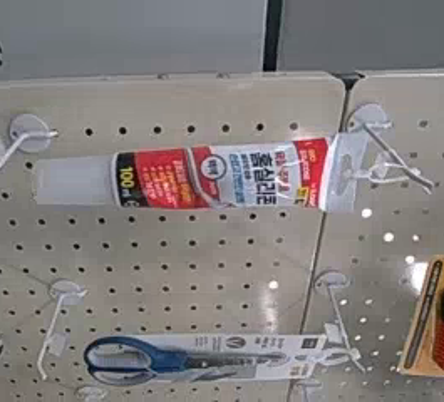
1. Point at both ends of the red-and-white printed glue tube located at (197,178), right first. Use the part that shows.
(366,172) and (34,184)
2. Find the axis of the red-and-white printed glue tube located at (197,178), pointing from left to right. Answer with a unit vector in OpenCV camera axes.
x=0.99, y=-0.04, z=0.11
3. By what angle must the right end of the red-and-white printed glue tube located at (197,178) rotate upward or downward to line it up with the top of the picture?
turn it downward by 2 degrees
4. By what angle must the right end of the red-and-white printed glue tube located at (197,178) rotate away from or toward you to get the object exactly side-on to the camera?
turn it toward me by 3 degrees
